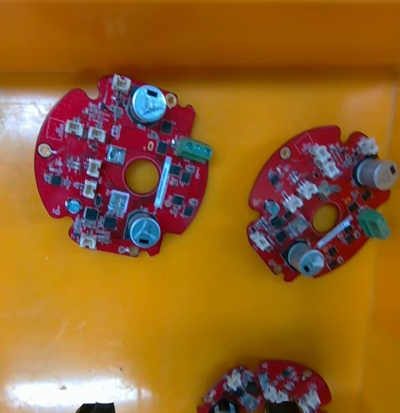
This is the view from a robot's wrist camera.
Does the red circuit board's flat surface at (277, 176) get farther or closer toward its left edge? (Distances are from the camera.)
Closer.
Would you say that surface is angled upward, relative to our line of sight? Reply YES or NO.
NO
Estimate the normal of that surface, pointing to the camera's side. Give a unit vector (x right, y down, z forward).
x=0.26, y=0.22, z=-0.94
